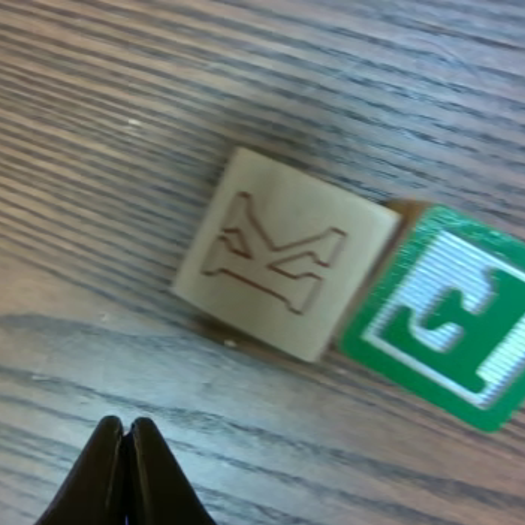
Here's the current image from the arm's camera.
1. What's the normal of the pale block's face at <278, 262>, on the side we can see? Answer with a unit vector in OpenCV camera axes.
[-0.03, 0.16, -0.99]
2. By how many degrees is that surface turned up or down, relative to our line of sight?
down by 9°
